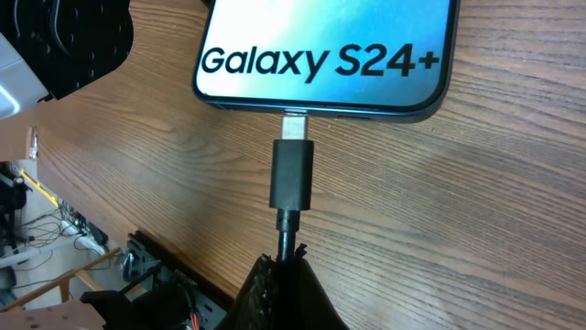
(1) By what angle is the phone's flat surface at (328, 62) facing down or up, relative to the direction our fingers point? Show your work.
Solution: Normal (right, down, forward): [-0.35, -0.15, -0.92]
Fingers: [0.00, -0.42, 0.91]
Result: 34 degrees up
